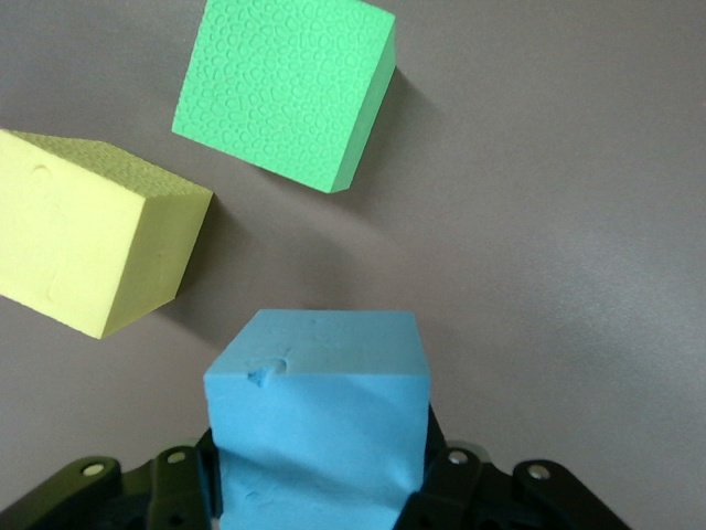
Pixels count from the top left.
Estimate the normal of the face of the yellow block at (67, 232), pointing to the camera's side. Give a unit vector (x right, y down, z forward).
[-0.08, 0.20, -0.98]
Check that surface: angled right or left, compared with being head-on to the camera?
Left.
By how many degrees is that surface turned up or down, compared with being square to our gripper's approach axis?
Down by 7 deg.
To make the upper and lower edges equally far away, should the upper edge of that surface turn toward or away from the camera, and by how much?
Turn it away from the camera by 10 deg.
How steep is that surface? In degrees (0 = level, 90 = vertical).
0 deg.
